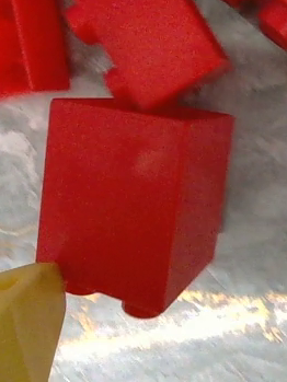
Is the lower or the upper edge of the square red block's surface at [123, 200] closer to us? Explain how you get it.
Normal (right, down, forward): x=-0.38, y=0.26, z=-0.89
Result: the upper edge
